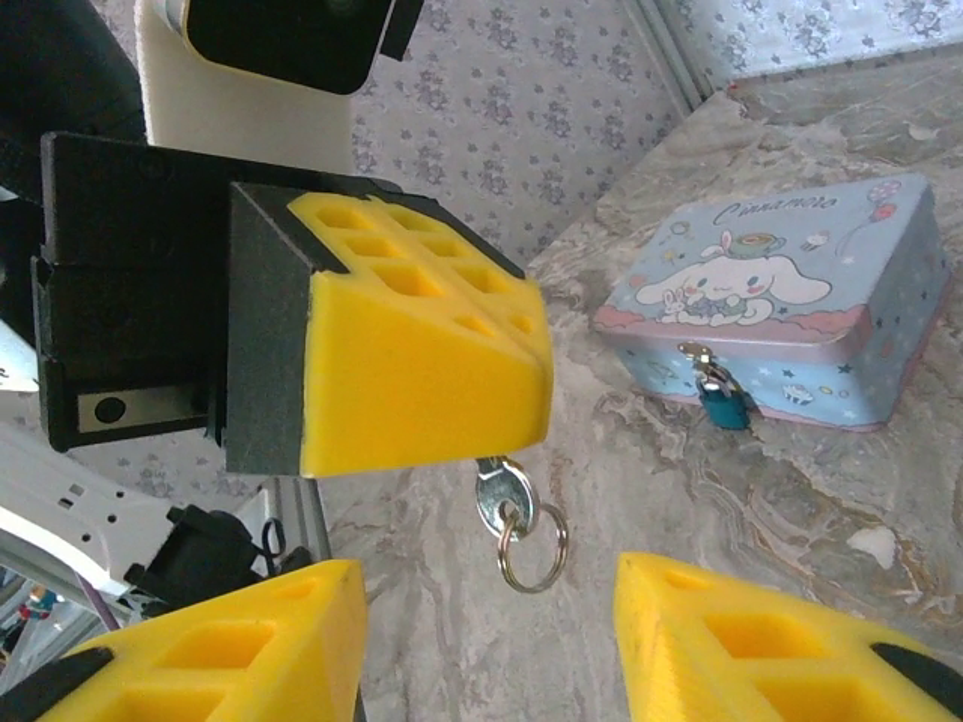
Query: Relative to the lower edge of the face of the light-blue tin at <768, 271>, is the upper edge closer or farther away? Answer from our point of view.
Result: Farther away.
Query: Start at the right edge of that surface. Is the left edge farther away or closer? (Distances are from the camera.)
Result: Farther away.
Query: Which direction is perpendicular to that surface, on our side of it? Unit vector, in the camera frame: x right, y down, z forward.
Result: (-0.60, -0.65, -0.46)
